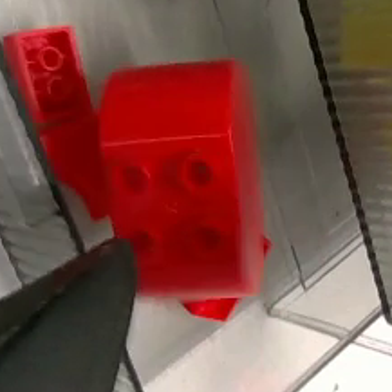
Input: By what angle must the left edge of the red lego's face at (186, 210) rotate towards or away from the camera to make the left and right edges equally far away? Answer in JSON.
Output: {"turn": "towards", "degrees": 9}
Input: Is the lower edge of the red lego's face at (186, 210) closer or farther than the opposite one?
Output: Farther.
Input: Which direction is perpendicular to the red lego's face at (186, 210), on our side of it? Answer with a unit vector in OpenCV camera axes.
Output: [-0.14, 0.31, -0.94]
